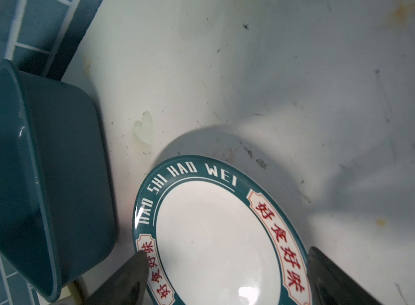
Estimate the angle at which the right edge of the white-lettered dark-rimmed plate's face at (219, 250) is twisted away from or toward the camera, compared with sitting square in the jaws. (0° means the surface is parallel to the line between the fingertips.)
Toward by 29°.
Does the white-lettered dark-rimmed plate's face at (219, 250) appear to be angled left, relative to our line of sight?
Yes.
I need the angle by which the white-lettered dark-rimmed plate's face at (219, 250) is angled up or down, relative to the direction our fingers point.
Up by 18°.
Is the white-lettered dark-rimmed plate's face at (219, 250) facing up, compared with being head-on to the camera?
No.
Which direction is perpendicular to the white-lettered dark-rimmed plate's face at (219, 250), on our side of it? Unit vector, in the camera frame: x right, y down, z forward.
x=-0.56, y=0.10, z=-0.82
